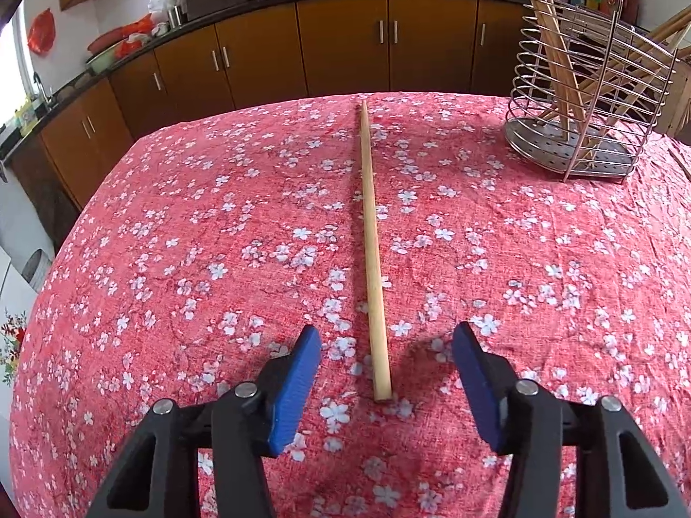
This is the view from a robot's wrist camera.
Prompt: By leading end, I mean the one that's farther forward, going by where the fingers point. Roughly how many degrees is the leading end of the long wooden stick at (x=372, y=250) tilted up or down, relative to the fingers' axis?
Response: up by 37 deg

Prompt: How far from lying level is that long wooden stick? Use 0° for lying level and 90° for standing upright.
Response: 0 deg

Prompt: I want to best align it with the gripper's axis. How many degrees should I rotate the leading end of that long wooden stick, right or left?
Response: turn it right by 6 deg

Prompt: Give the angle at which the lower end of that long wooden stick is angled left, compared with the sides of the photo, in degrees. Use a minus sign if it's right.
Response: -4

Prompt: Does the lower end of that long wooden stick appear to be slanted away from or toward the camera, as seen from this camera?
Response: toward the camera

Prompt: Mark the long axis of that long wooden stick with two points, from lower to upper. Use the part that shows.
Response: (x=383, y=401) and (x=364, y=100)

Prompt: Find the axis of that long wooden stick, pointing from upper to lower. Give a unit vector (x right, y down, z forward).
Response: x=0.00, y=0.79, z=-0.61

